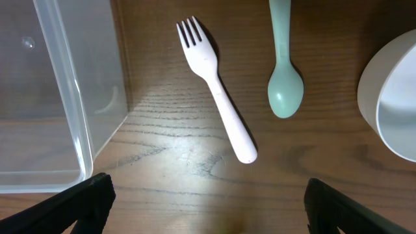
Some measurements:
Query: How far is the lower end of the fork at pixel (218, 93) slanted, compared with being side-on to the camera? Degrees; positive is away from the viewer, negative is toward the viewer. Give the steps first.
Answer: Ends: lower (250, 163); upper (185, 19)
Axis, upper to lower (right, down, forward): [0.41, 0.83, 0.36]
Result: 19
